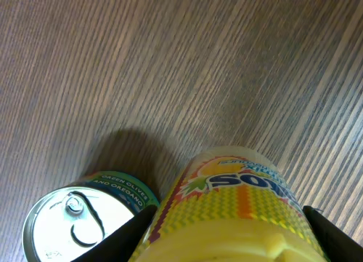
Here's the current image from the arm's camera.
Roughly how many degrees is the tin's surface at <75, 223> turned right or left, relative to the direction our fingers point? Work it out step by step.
Normal (right, down, forward): x=-0.21, y=0.21, z=-0.96
Fingers: x=0.19, y=-0.42, z=0.89
Result: 0°
